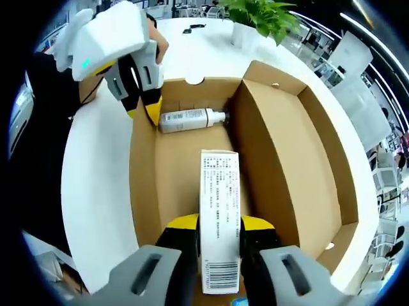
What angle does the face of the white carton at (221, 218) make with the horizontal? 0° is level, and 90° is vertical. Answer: 9 degrees
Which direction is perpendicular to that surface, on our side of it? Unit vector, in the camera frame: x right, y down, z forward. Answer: (-0.03, -0.32, -0.95)
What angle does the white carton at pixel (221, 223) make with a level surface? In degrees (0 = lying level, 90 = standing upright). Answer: 6 degrees
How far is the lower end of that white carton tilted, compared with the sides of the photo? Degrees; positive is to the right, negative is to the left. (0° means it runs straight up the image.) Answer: 0
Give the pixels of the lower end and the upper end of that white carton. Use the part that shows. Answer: (221, 294) and (220, 149)
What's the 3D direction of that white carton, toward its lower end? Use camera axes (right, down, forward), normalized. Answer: (-0.01, 0.95, -0.32)
